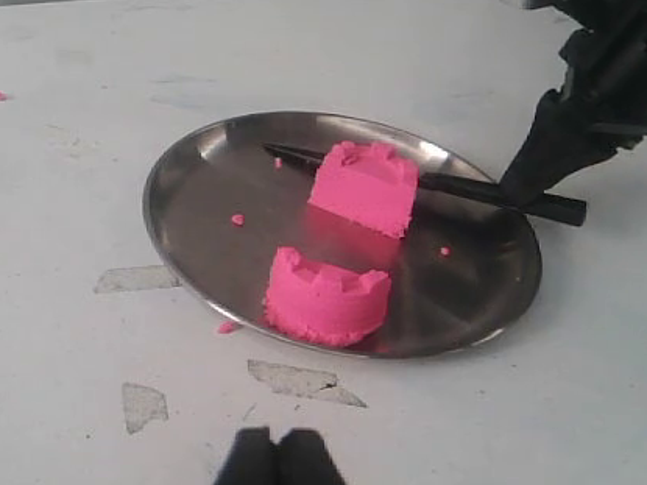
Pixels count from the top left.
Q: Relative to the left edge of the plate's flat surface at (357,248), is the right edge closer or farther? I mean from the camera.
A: Farther
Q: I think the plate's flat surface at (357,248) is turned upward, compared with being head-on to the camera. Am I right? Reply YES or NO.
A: YES
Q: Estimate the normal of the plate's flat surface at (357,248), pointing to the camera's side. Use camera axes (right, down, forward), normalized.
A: [0.16, -0.78, -0.61]
